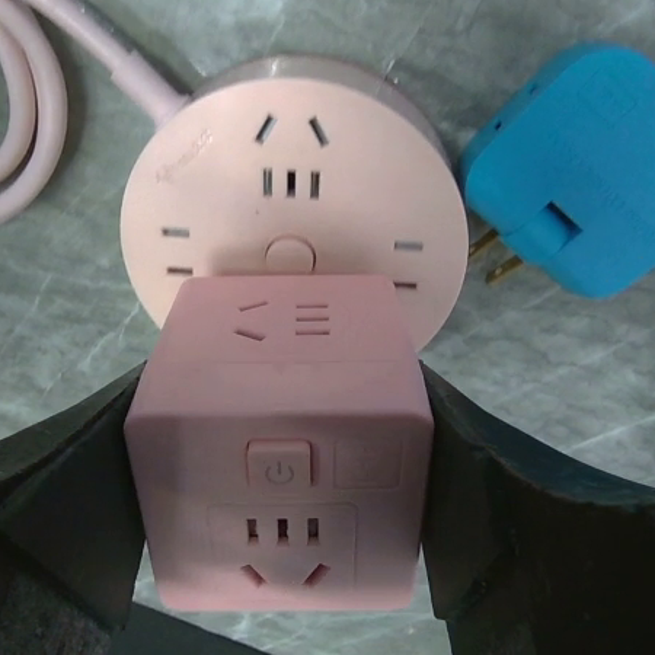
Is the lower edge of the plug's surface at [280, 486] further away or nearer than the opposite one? further away
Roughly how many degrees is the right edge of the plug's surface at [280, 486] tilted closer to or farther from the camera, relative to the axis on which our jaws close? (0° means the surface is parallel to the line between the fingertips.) 0°
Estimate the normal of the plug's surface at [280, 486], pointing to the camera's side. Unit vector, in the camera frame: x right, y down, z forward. [0.02, 0.42, -0.91]
